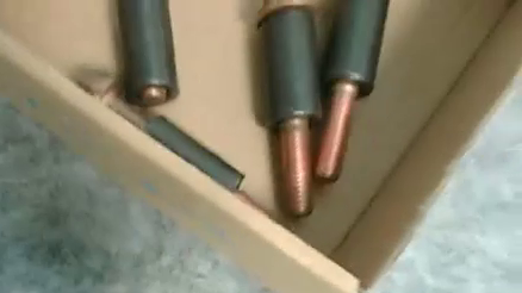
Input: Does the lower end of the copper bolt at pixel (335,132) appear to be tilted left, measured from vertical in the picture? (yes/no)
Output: Yes
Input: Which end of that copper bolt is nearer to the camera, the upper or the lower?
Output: Lower
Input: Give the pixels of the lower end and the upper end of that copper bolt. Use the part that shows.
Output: (325,181) and (346,81)
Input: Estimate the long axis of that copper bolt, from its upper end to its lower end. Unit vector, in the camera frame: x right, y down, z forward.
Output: (-0.17, 0.95, -0.27)
